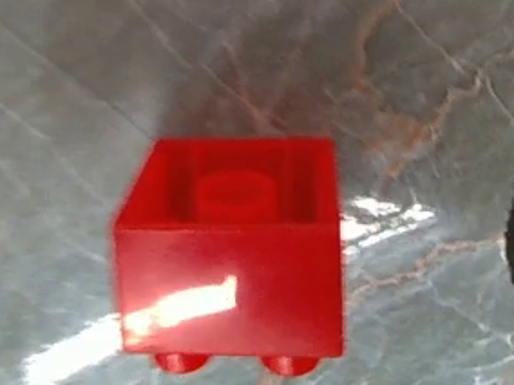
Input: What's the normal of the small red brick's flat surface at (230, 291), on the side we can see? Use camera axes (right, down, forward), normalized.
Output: x=-0.07, y=0.39, z=-0.92
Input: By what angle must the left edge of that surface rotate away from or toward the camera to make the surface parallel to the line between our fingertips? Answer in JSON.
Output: {"turn": "toward", "degrees": 6}
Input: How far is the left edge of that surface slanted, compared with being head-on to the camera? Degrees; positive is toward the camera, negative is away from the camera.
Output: -7
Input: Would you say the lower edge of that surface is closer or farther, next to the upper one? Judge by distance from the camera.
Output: Farther
